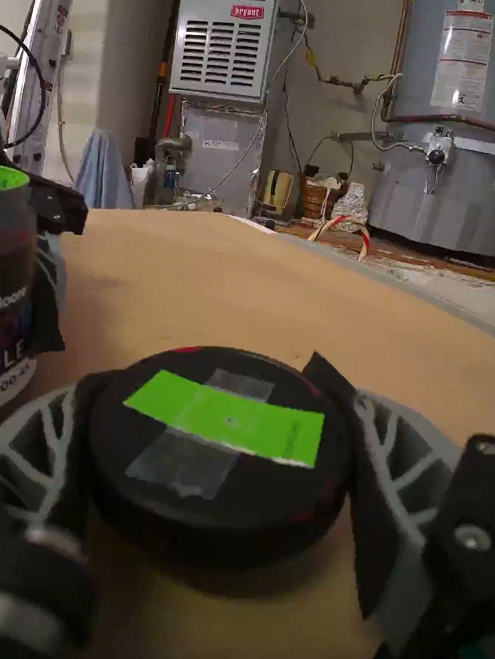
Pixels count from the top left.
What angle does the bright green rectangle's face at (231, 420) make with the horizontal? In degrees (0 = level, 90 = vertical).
5°
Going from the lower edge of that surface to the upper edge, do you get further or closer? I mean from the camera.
Further
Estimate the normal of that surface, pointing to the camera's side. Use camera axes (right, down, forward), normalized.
x=0.10, y=-0.88, z=-0.47
